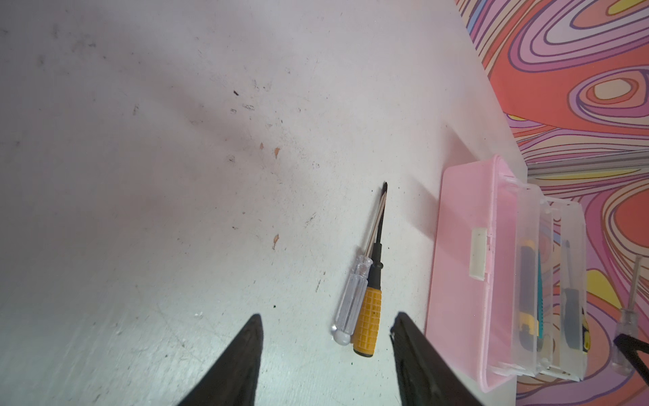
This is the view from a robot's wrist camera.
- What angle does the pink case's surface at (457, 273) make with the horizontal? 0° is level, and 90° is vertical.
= 83°
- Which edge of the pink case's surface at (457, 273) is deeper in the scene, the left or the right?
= Left
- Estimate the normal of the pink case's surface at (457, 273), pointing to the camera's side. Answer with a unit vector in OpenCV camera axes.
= x=-0.82, y=-0.29, z=-0.49
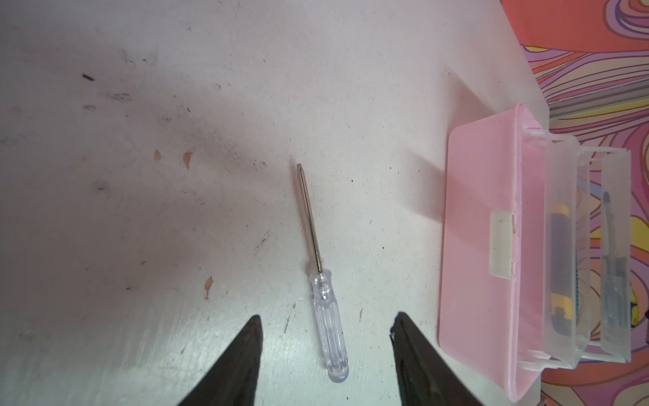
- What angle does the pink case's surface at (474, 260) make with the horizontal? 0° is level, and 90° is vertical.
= 83°
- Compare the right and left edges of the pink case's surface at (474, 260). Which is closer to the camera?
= Right
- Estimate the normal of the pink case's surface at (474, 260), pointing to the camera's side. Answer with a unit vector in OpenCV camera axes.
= x=-0.87, y=-0.12, z=-0.48
